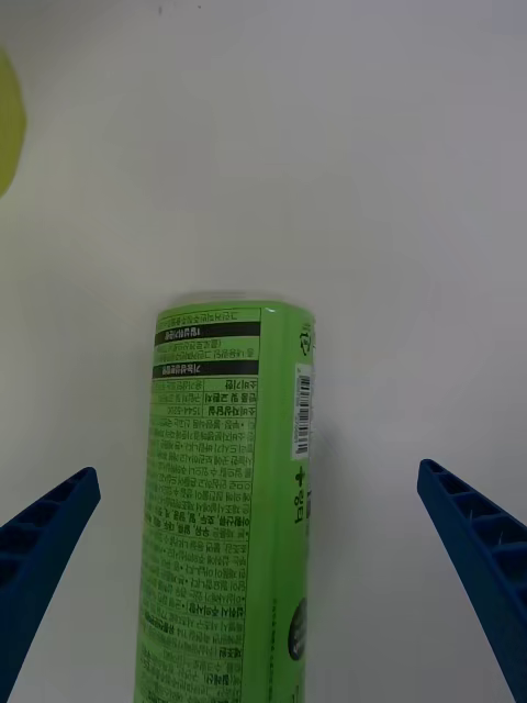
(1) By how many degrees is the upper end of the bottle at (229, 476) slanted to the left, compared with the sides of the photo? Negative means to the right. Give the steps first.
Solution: Ends: upper (240, 297); lower (216, 702)
Result: -3
